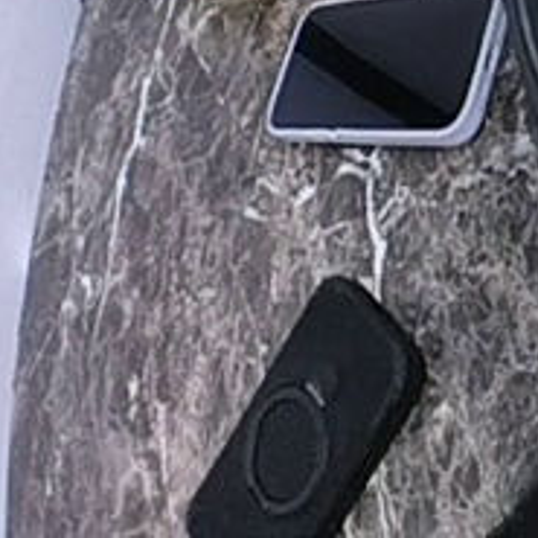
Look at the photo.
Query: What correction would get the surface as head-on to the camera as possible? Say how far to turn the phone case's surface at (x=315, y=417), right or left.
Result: turn it 52 degrees right
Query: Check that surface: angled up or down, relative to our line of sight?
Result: up
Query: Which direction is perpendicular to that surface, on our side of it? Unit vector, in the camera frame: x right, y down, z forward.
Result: [-0.78, -0.32, -0.54]
